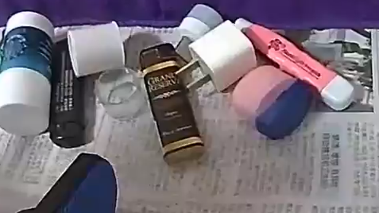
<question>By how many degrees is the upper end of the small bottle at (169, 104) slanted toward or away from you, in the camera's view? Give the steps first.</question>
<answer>Ends: upper (152, 45); lower (188, 162)
Axis, lower to upper (right, down, forward): (-0.26, -0.78, 0.57)
Result: Away by 36°.</answer>
